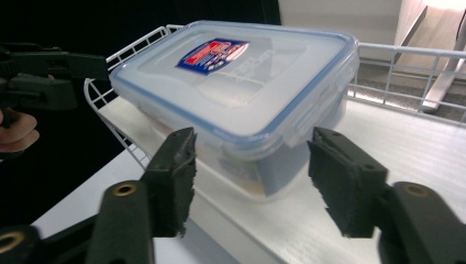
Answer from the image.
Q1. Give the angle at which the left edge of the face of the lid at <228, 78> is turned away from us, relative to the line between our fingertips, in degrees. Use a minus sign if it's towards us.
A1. 15

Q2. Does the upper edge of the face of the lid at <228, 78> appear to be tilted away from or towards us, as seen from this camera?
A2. away from us

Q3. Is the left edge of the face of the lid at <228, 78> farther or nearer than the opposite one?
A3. farther

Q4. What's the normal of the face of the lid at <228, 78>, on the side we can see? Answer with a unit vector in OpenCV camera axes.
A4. [-0.25, -0.71, -0.66]

